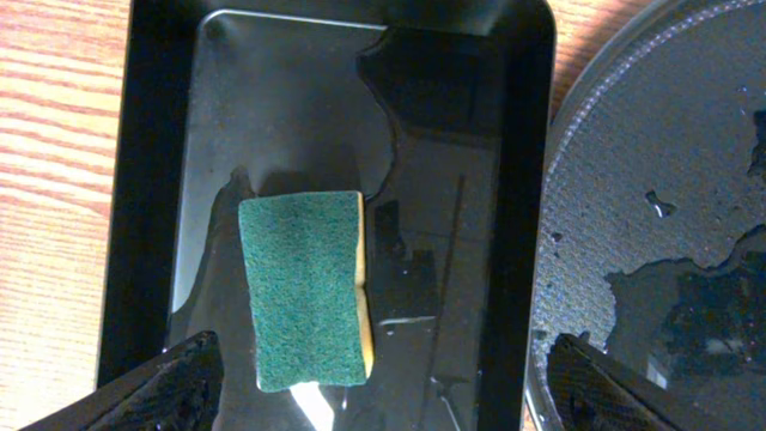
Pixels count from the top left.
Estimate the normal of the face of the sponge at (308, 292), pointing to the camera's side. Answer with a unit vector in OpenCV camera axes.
x=0.04, y=-0.04, z=-1.00
